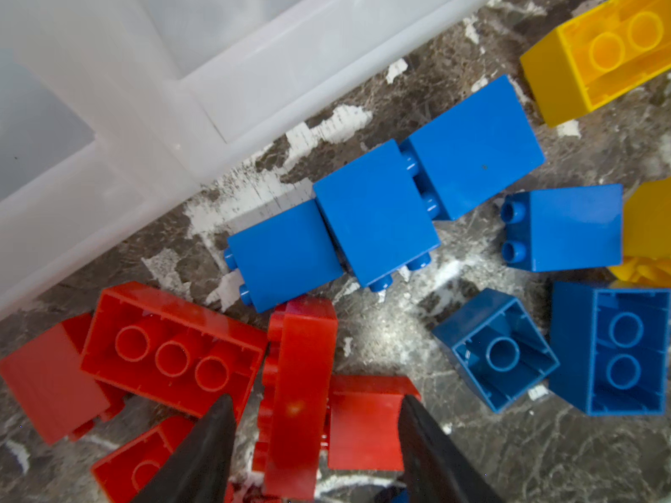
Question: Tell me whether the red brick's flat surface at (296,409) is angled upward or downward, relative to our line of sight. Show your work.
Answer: Normal (right, down, forward): x=0.12, y=0.10, z=-0.99
Result: Downward

